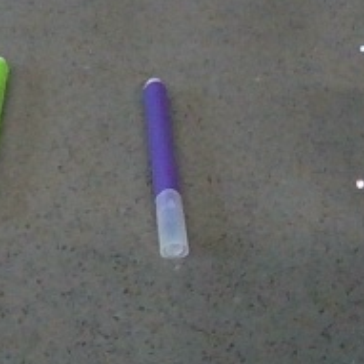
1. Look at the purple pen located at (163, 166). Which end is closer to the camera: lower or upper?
the lower end
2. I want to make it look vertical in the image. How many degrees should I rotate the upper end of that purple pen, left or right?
turn it 7 deg right
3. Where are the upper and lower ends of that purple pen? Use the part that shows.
(152, 78) and (175, 258)
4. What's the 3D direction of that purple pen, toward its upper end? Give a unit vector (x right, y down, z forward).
(-0.11, -0.76, 0.64)
